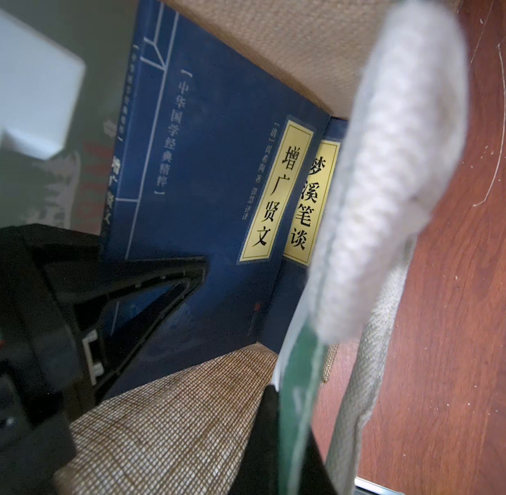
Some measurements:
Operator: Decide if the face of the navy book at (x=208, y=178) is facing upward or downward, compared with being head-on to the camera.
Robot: Down.
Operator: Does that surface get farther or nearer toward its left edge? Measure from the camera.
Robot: Nearer.
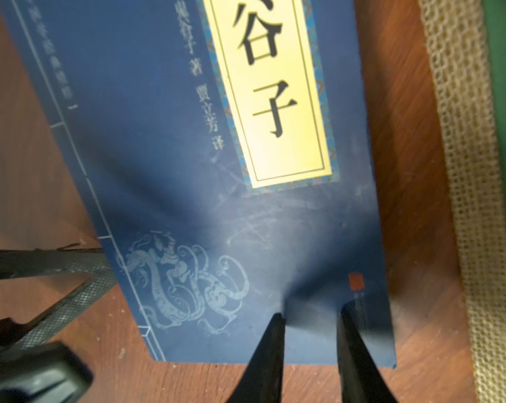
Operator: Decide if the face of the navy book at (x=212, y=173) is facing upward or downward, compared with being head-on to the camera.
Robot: Down.
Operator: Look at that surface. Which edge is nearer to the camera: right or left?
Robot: Right.
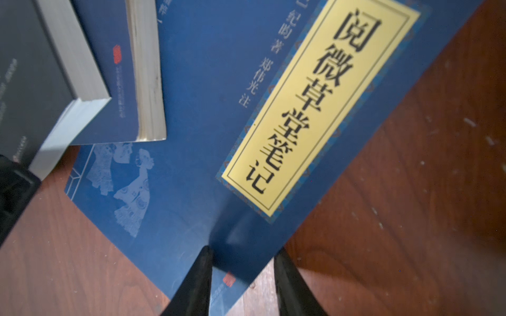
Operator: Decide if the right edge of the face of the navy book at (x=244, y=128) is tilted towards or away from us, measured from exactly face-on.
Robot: Towards.
